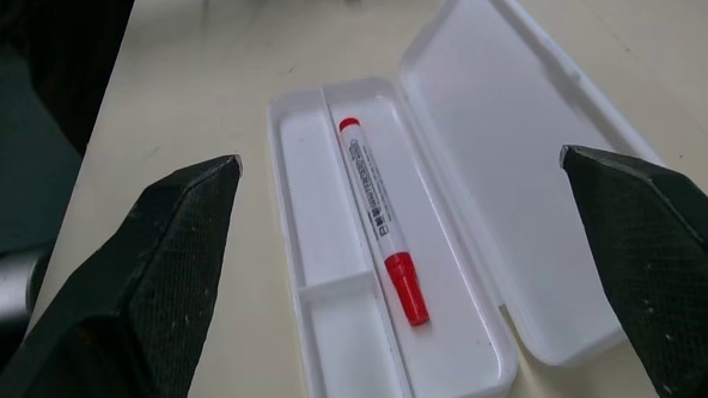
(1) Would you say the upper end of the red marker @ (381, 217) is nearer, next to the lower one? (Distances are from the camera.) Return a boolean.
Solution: false
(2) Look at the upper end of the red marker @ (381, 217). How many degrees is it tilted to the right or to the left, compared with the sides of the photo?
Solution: to the left by 21°
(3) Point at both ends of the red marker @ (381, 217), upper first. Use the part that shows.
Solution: (343, 119) and (422, 323)
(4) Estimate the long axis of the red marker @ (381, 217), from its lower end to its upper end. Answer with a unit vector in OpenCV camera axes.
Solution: x=-0.29, y=-0.80, z=0.52
